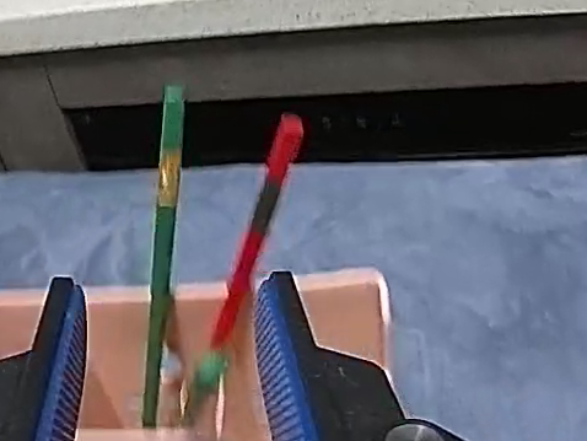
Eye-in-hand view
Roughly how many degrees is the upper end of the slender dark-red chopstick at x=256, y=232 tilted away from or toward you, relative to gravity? Away by 15 degrees.
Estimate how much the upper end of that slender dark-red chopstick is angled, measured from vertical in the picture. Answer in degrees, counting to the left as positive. -19
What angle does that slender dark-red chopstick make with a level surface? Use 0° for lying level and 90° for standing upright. 58 degrees.
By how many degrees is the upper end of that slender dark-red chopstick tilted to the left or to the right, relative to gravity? Right by 30 degrees.
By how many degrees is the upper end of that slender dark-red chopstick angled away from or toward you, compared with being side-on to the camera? Toward by 26 degrees.
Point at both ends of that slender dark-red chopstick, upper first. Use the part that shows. x=295, y=115 and x=215, y=349
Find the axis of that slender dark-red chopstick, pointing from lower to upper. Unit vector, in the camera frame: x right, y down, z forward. [0.30, -0.86, -0.40]
